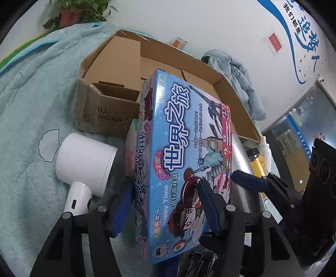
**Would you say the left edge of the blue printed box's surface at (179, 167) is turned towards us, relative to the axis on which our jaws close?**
Yes

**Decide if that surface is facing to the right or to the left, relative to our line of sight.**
Right

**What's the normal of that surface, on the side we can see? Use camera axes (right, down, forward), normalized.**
[0.56, -0.15, -0.81]

